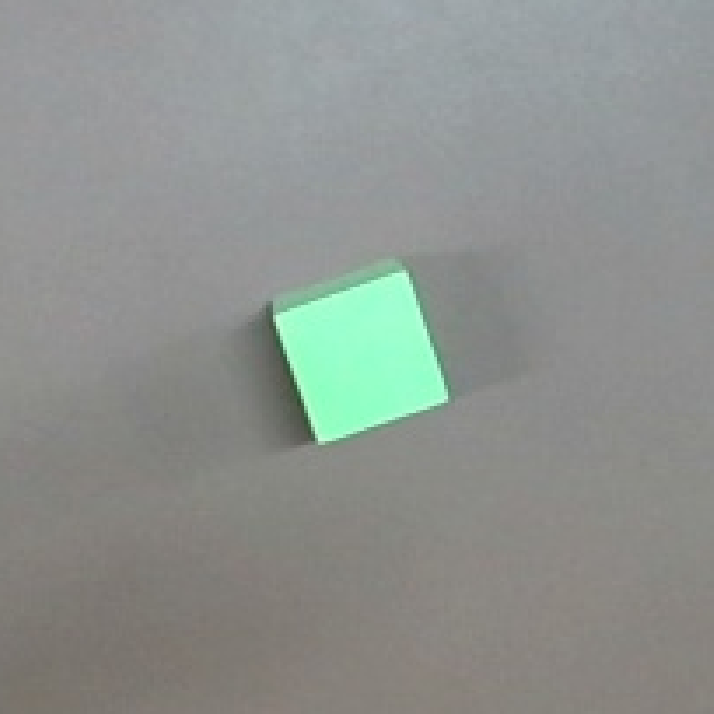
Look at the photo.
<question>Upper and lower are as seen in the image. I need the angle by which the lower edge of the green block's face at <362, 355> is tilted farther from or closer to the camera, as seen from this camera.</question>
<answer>7 degrees farther.</answer>
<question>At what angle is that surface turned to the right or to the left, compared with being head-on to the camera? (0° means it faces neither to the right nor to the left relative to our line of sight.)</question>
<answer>4 degrees right.</answer>
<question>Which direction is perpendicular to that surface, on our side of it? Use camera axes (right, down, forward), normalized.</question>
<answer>x=0.06, y=0.12, z=-0.99</answer>
